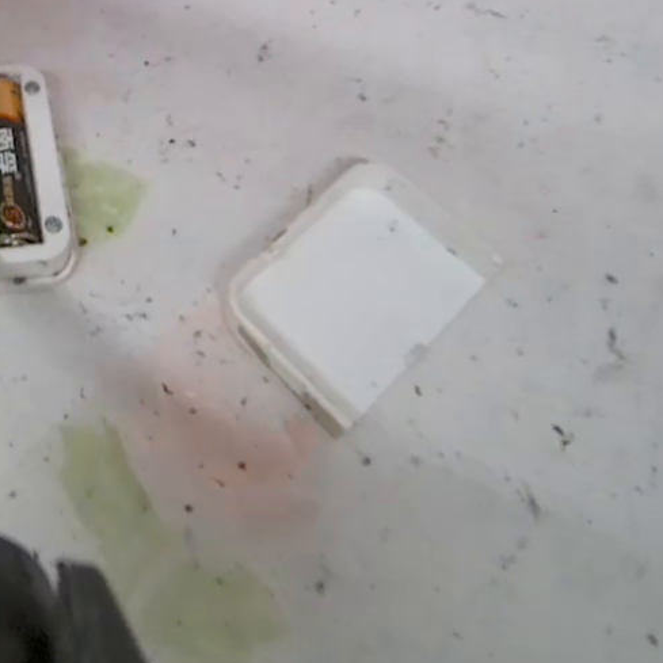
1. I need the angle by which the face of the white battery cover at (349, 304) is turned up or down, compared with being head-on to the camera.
Up by 24°.
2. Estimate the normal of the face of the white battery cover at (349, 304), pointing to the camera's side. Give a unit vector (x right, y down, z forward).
(0.34, -0.36, -0.87)
